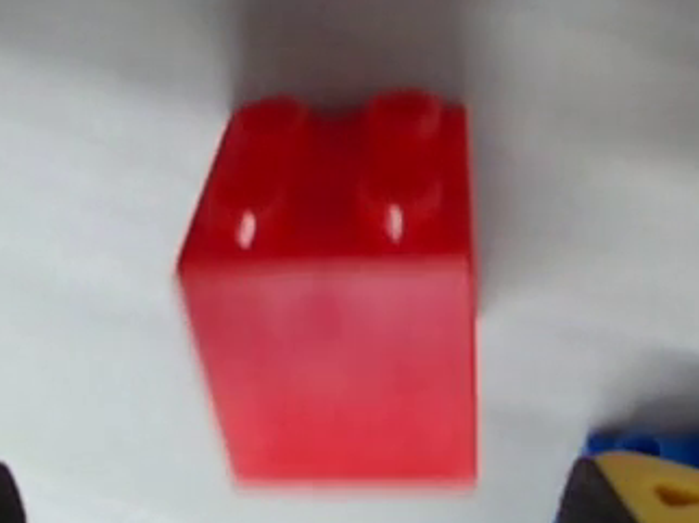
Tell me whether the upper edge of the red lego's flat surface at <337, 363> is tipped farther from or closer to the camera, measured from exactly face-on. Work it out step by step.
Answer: Normal (right, down, forward): [-0.06, 0.61, -0.79]
Result: closer
